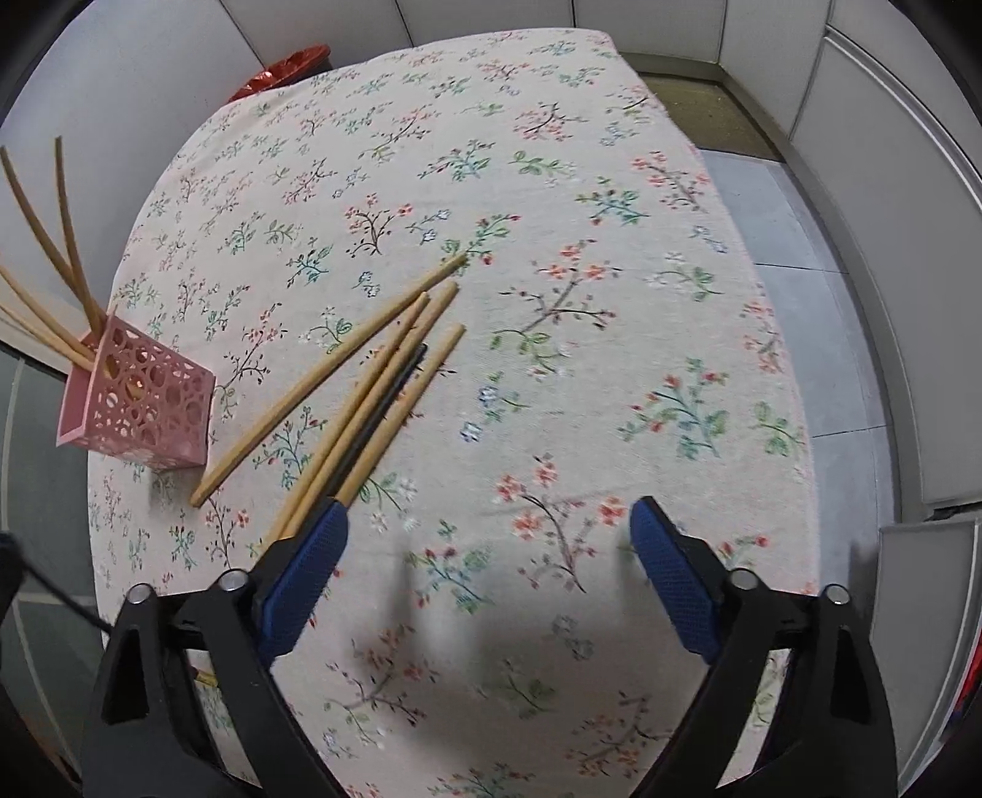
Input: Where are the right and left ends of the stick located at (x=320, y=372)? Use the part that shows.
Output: (x=465, y=254) and (x=192, y=505)
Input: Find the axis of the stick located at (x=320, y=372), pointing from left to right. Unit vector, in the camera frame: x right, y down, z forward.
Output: x=0.78, y=-0.63, z=0.04
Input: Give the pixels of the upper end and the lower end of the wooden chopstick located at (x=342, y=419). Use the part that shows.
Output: (x=429, y=295) and (x=267, y=548)
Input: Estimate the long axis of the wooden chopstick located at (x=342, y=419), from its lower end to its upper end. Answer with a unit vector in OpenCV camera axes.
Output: x=0.54, y=-0.83, z=0.17
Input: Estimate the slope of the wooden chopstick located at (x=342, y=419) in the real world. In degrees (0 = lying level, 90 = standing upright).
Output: 1 degree
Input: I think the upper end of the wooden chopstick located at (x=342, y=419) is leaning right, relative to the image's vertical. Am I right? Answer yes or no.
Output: yes
